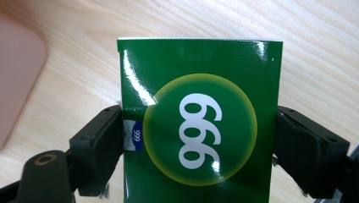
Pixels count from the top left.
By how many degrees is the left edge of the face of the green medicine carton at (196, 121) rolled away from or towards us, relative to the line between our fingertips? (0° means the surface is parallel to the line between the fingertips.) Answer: 3 degrees away
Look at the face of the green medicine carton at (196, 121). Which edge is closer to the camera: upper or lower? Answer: upper
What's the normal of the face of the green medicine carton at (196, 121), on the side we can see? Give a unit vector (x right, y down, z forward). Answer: x=-0.05, y=0.12, z=-0.99
